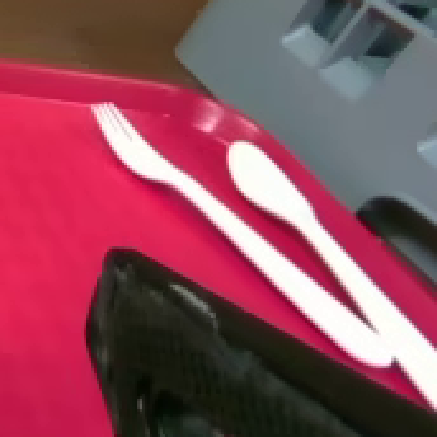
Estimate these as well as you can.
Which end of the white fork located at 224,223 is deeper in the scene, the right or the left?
left
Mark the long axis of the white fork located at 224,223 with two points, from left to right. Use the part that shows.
91,108 and 389,364
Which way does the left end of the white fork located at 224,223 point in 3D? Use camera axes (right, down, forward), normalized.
(-0.66, -0.64, 0.40)
